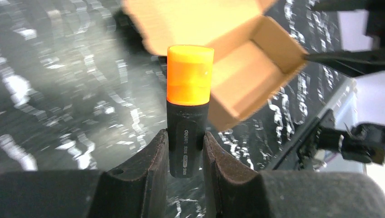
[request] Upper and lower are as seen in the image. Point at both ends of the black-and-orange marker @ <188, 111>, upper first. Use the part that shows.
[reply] <190, 45> and <186, 178>
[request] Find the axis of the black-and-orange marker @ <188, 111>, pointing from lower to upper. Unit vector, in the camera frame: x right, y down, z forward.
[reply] [0.03, -0.90, -0.43]
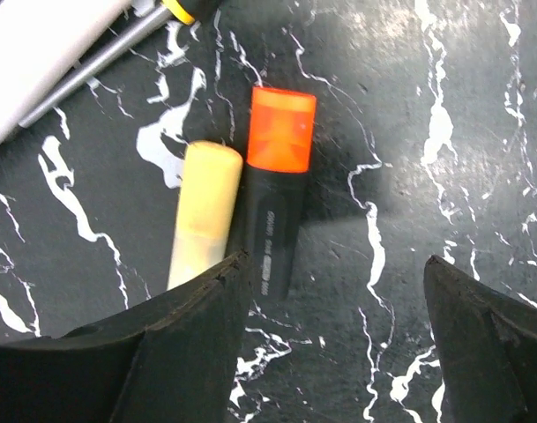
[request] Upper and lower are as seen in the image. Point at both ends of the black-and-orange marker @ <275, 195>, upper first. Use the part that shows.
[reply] <281, 89> and <268, 298>
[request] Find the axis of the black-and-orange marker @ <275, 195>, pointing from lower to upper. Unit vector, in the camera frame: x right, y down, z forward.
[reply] [0.05, -0.89, -0.44]
